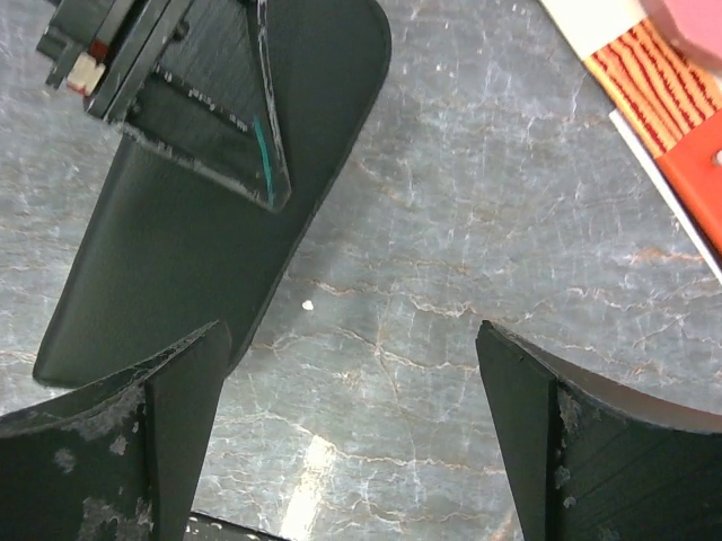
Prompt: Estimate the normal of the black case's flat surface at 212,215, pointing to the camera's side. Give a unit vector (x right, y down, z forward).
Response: x=0.38, y=0.42, z=-0.82

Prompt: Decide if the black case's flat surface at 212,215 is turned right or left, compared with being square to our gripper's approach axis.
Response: right

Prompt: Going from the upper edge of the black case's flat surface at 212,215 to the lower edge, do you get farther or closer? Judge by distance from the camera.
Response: farther

